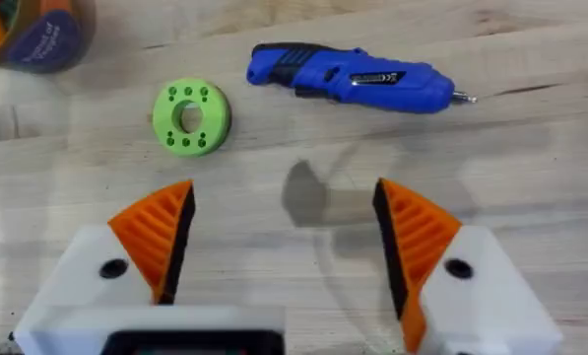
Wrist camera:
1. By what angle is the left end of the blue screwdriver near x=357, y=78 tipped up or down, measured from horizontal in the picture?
up by 11 degrees
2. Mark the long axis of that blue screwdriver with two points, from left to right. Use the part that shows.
x=249, y=57 and x=475, y=101
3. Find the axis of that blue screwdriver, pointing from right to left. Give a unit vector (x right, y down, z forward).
x=-0.95, y=-0.25, z=0.19
